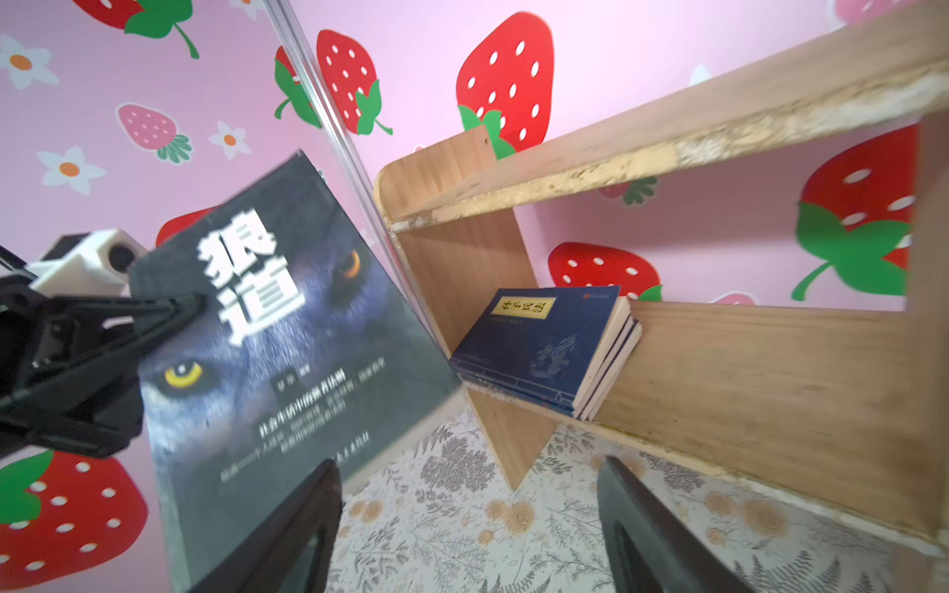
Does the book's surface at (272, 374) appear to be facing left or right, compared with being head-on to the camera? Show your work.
Normal (right, down, forward): [-0.10, -0.44, -0.89]
Result: Left

